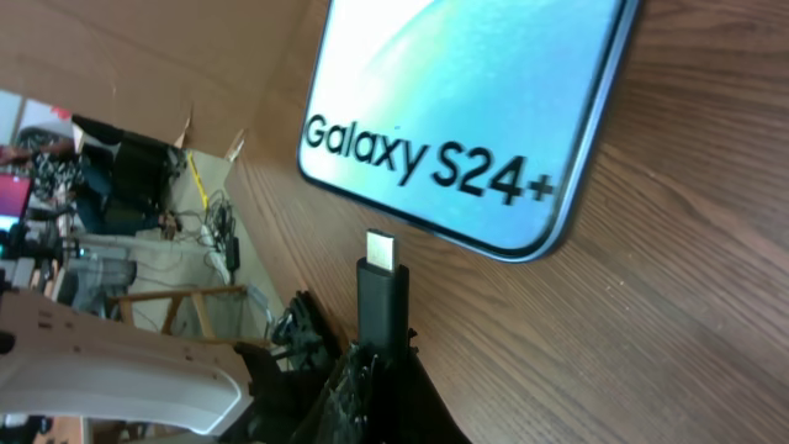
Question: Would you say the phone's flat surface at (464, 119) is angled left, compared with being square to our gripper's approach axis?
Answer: Yep

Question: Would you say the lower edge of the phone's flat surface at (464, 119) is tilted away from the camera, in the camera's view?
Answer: Nope

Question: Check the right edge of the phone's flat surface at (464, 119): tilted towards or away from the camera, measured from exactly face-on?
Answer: Towards the camera

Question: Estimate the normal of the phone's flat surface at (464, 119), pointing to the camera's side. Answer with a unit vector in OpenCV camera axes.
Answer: x=-0.57, y=-0.09, z=-0.81

